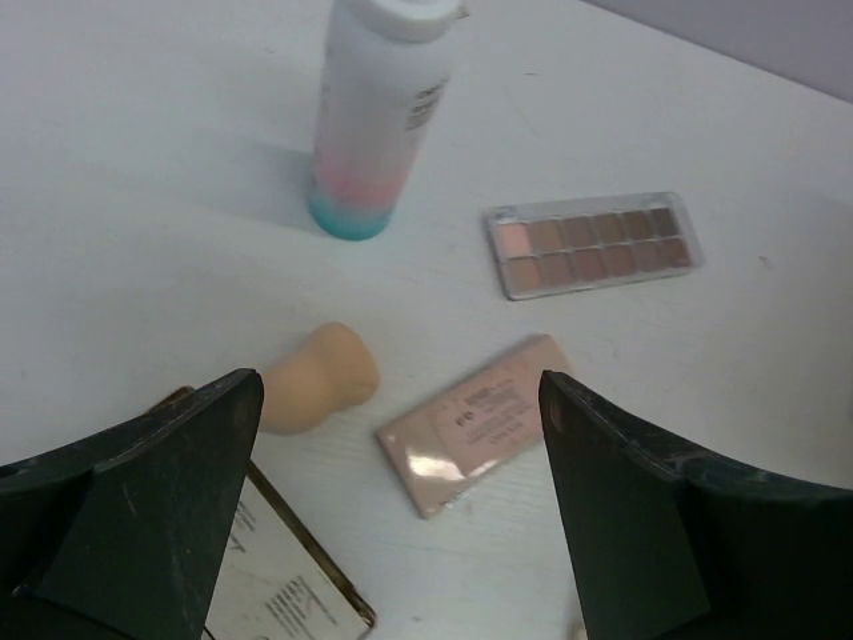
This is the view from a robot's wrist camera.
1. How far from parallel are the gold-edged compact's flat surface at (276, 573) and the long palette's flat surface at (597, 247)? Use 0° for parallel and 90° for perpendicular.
1 degree.
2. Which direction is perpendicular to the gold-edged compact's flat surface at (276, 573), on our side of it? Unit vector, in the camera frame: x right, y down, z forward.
(0.26, -0.30, -0.92)
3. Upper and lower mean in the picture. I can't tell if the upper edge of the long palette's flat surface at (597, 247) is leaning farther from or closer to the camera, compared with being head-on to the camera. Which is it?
Farther.
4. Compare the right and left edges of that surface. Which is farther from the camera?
Right.
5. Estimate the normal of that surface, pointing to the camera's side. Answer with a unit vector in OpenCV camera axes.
(0.25, -0.29, -0.92)
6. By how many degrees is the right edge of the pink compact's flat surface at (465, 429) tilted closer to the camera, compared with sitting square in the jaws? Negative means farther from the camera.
-14
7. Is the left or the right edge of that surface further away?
Right.
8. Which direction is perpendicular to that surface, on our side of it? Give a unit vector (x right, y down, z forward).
(0.25, -0.29, -0.92)
